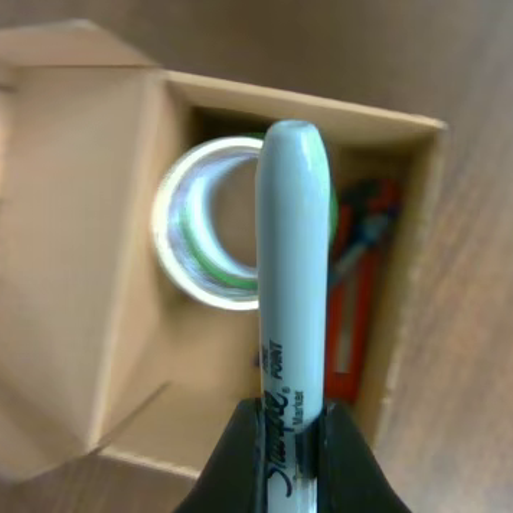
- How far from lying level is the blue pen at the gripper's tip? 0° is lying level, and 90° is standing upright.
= 14°
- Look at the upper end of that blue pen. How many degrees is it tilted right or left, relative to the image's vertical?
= right by 1°
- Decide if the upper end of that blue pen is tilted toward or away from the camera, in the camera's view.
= toward the camera
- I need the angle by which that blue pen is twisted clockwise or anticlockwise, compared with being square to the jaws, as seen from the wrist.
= 0°
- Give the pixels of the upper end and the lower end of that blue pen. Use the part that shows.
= (294,121) and (290,512)
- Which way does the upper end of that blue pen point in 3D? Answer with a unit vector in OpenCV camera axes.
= x=-0.01, y=-0.95, z=-0.31
